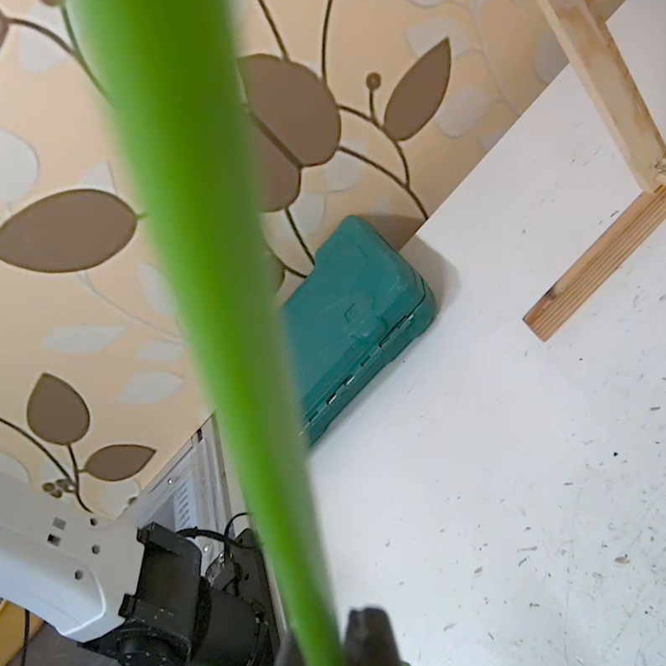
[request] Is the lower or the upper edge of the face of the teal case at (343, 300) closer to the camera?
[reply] lower
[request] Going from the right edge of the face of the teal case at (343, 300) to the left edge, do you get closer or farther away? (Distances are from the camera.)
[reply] farther away
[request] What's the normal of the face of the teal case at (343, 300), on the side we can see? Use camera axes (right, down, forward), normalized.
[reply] (-0.69, -0.48, -0.54)
